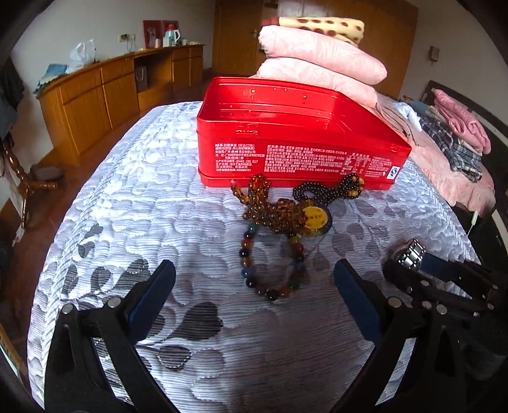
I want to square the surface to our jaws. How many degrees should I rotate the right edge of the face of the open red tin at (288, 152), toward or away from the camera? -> turn it 6 deg toward the camera
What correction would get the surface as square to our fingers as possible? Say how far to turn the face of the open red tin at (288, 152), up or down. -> turn it 32 deg up
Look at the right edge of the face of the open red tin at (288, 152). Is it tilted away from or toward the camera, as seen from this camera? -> away from the camera
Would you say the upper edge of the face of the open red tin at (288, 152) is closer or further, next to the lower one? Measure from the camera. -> closer
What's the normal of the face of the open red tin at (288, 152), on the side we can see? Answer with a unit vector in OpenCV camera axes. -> x=0.11, y=0.73, z=-0.68
